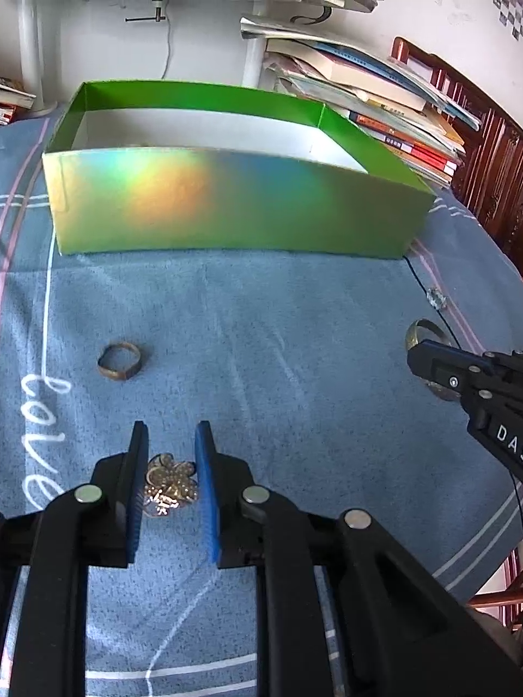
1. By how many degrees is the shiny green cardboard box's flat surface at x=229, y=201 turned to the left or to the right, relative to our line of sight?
right by 16 deg
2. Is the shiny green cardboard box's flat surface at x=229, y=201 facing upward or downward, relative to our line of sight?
down
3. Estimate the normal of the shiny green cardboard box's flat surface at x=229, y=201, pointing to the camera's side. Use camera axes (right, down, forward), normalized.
(0.25, 0.84, -0.47)
